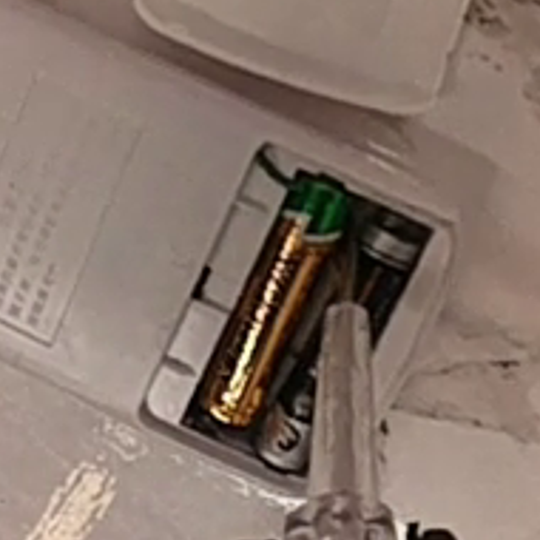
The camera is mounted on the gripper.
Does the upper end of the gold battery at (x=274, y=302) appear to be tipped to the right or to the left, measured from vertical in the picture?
right
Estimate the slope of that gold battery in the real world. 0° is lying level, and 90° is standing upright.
1°
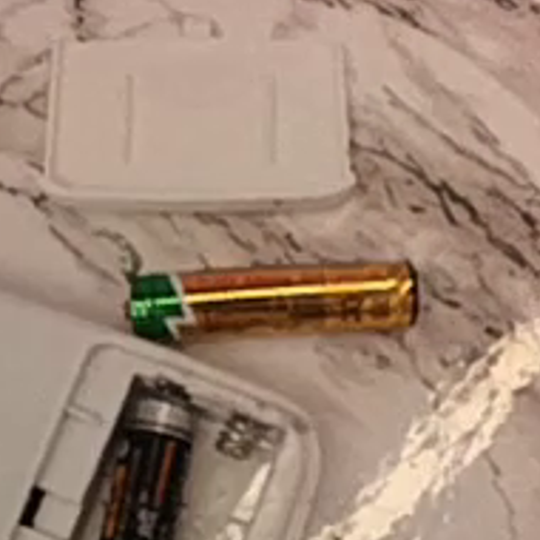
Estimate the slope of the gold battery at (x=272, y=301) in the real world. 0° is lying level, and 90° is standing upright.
3°
